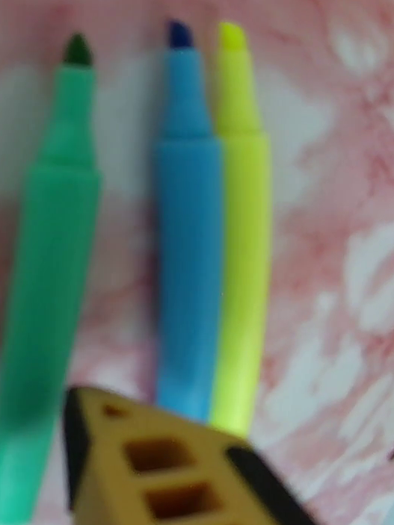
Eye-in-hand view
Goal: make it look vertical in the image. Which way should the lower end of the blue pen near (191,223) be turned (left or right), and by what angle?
turn it 1° left

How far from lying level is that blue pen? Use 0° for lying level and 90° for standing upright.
4°

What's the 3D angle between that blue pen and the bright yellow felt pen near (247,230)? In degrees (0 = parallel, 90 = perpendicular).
2°

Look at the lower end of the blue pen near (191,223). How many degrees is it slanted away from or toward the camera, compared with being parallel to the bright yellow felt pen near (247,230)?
1° toward

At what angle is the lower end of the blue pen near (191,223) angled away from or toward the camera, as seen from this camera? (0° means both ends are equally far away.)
13° away

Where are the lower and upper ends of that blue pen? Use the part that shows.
(182,422) and (176,20)

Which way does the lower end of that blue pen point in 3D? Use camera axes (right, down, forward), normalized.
(0.01, 0.96, 0.27)

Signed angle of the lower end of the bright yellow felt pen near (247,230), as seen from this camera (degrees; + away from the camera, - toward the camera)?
16

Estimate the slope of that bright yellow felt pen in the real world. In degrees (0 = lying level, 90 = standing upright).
4°

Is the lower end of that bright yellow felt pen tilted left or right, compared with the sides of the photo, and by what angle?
1° right

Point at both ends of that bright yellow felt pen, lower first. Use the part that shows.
(232,436) and (228,22)

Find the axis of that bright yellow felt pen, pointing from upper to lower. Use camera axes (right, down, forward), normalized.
(0.03, 0.96, 0.29)

